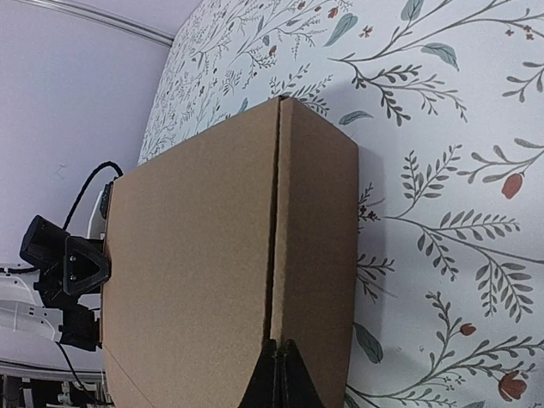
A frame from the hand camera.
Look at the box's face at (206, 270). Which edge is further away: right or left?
left
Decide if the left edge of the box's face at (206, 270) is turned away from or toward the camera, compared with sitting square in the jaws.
away
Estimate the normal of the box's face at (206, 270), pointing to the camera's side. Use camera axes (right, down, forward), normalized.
x=-0.69, y=-0.14, z=-0.71
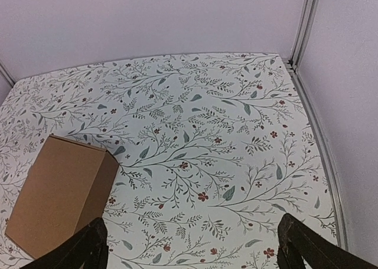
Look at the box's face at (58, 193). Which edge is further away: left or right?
left
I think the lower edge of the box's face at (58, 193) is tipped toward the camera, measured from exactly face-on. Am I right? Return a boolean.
true
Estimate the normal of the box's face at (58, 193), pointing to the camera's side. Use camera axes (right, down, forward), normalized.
x=-0.08, y=-0.54, z=-0.84
